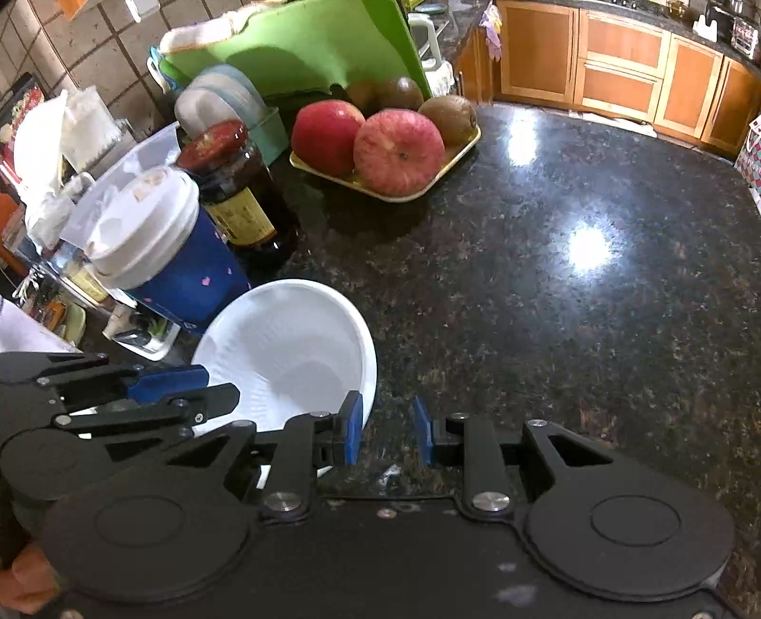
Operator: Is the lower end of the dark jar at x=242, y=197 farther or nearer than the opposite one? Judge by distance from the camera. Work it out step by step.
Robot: Ends: lower x=281, y=265; upper x=206, y=129
Axis, upper to lower (right, down, forward): [0.19, 0.56, 0.81]
Result: Farther.
